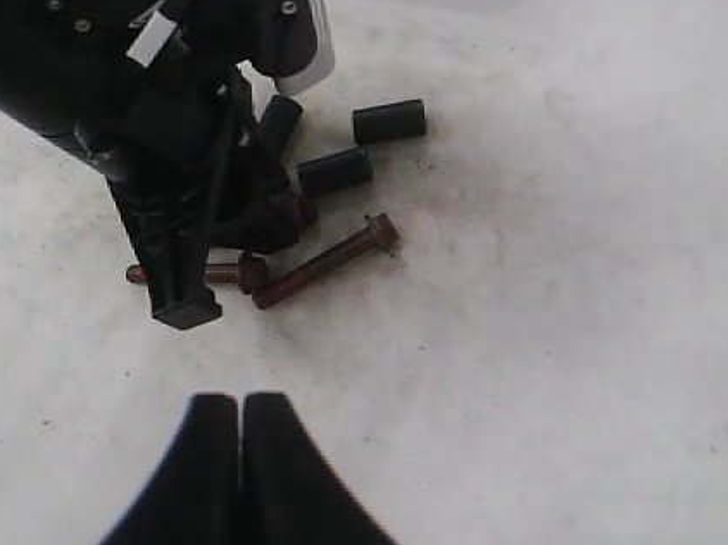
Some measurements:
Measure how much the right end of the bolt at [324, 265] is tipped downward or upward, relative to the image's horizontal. Up by 30 deg.
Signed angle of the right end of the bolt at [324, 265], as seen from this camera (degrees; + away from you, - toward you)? -6
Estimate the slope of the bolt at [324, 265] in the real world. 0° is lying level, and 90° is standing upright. 4 deg.
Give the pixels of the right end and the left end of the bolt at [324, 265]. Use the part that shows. [393, 226] and [256, 304]
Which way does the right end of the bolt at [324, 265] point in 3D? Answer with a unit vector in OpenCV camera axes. [0.87, -0.50, -0.07]
